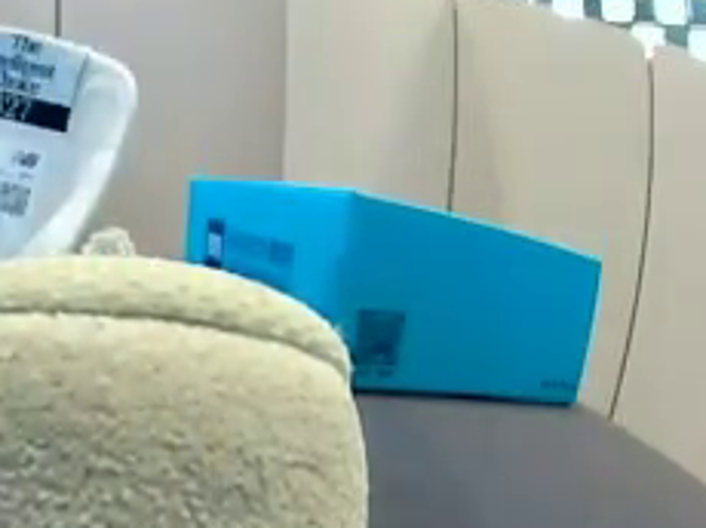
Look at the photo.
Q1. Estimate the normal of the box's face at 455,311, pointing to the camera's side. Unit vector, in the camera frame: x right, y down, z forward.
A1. x=0.52, y=0.15, z=-0.84

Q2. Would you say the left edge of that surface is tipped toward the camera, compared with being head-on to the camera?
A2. yes

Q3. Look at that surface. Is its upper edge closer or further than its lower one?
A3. closer

